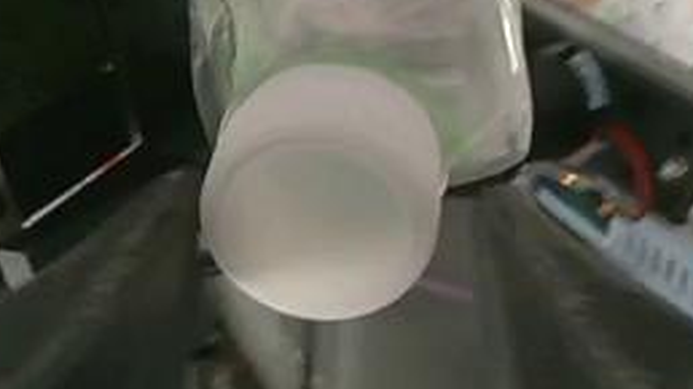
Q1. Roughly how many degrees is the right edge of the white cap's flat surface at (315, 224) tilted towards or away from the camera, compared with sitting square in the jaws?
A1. towards the camera by 4 degrees

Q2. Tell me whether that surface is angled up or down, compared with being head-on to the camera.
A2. down

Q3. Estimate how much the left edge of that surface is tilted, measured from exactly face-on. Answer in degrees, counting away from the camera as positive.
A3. 6

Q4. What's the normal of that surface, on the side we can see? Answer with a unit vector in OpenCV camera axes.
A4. x=-0.07, y=0.46, z=-0.89

